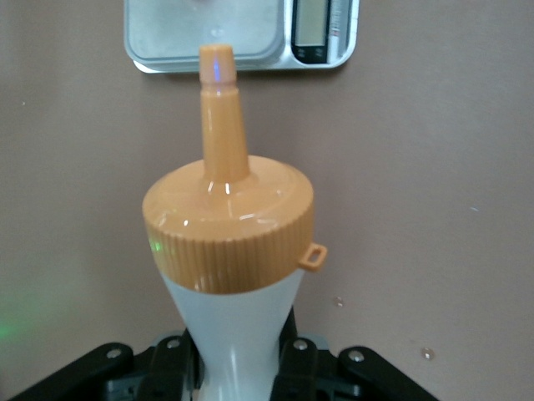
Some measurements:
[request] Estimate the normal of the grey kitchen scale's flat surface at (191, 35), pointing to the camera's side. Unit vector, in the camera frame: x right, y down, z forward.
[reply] (-0.27, 0.15, -0.95)
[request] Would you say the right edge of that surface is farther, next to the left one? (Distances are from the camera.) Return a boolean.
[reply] false
